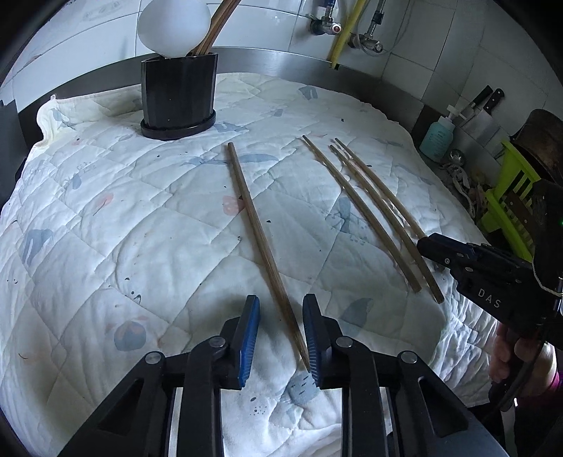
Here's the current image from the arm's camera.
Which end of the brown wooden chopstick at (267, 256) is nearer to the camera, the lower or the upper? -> The lower end.
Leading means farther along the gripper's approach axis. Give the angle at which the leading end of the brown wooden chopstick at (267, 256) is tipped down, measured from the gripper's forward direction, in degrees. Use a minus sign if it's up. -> -42
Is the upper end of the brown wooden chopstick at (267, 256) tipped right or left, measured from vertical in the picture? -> Left.
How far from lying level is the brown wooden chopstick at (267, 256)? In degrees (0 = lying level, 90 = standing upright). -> 0 degrees.
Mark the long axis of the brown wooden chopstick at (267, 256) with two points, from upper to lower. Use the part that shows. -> (228, 142) and (309, 369)
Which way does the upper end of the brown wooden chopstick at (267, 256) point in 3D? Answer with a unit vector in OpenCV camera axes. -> x=-0.33, y=-0.76, z=0.56
